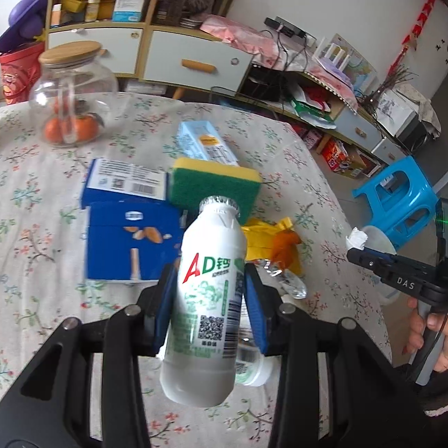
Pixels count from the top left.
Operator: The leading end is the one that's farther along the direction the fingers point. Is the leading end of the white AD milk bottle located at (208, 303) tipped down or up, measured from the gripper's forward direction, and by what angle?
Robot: up by 49 deg
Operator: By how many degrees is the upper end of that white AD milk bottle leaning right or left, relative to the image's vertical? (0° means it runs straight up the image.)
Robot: right by 7 deg
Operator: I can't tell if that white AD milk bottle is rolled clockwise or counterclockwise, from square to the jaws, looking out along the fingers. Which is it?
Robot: clockwise
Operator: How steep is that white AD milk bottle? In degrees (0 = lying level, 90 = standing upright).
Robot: 8 deg
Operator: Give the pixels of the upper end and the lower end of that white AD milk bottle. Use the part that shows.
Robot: (221, 196) and (193, 406)
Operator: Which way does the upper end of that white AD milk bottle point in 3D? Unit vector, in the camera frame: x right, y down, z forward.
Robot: (0.09, -0.91, 0.41)
